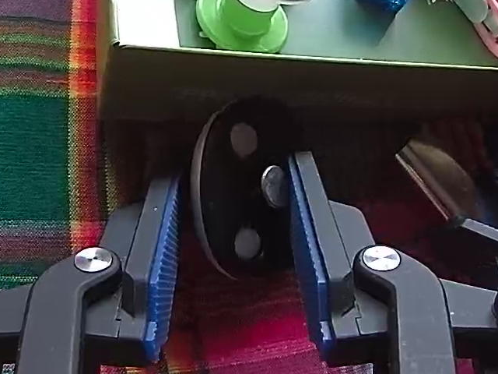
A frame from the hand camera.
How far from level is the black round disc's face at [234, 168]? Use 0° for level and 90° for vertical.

14°.

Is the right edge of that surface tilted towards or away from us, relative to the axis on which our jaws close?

Away from us.

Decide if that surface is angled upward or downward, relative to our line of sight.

Upward.

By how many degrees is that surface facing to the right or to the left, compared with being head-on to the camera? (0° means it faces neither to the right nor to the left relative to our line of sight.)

30° to the right.

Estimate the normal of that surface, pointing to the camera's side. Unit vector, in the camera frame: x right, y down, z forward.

[0.51, -0.16, -0.84]

